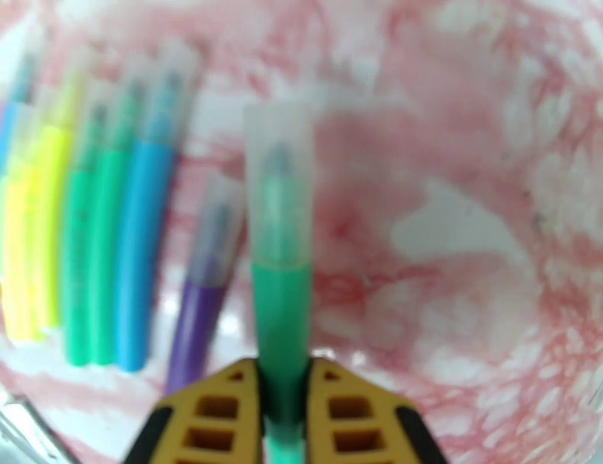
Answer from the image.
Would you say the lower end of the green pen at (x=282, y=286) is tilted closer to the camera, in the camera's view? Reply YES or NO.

NO

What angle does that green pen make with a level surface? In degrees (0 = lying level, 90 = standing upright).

3 degrees.

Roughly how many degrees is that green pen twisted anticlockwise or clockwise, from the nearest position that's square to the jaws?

1 degree clockwise.

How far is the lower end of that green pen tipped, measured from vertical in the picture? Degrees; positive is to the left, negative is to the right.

0

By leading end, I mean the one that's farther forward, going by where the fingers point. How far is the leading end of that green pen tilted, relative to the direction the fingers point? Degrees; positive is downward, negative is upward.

-73

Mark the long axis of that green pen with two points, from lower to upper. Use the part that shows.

(x=283, y=463) and (x=283, y=102)

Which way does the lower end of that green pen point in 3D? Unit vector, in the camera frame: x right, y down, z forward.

(-0.01, 0.98, 0.22)

